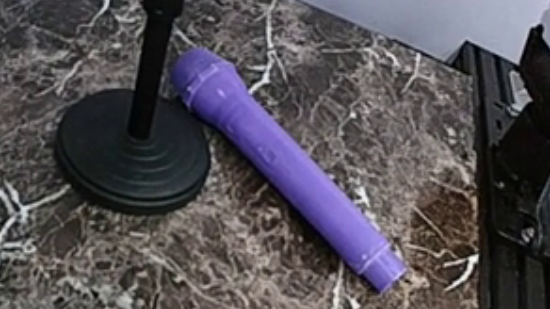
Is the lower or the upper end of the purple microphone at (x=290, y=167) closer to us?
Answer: the lower end
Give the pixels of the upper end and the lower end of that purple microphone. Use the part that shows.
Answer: (x=181, y=57) and (x=395, y=281)
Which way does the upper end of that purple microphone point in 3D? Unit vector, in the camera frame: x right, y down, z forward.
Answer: (-0.67, -0.69, 0.28)
